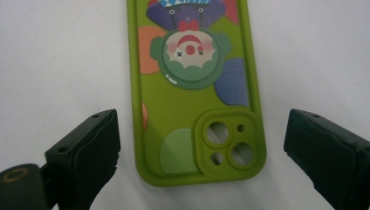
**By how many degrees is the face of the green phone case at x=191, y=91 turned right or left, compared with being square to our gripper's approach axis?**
1° left

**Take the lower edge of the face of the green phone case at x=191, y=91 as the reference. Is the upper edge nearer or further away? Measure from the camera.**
further away

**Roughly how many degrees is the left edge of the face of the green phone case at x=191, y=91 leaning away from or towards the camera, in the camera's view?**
2° towards

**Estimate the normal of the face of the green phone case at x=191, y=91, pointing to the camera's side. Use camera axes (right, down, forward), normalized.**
x=-0.01, y=-0.10, z=-0.99

